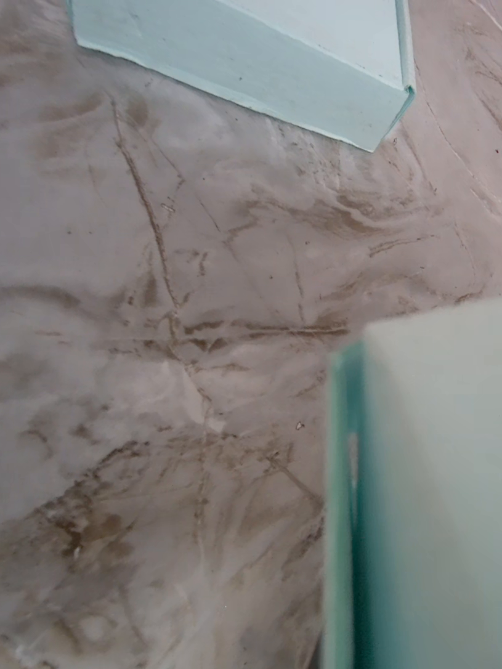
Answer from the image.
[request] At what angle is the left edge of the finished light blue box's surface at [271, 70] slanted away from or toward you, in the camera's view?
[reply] 0°
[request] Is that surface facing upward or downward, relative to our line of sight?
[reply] downward
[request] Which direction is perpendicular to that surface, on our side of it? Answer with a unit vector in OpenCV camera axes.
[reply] [0.02, 0.90, -0.43]
